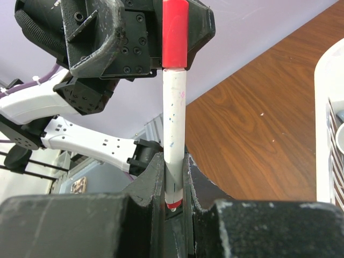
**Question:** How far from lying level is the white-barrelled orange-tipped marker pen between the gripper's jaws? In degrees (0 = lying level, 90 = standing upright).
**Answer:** 50°

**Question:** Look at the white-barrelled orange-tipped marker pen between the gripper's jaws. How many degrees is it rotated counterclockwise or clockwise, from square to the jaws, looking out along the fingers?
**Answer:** clockwise by 1°

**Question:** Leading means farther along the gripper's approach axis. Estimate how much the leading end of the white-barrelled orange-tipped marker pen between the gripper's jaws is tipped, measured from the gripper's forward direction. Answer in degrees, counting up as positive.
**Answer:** 62

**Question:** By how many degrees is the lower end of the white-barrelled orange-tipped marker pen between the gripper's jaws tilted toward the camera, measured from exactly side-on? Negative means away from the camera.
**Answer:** -21

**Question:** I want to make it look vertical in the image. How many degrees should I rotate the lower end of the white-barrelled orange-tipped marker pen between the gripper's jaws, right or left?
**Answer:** 0°

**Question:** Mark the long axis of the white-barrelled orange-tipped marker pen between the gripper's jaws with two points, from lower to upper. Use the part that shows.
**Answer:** (173, 208) and (174, 0)

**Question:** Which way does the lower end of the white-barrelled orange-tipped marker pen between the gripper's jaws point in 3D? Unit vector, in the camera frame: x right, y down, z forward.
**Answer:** [0.00, 0.93, 0.37]

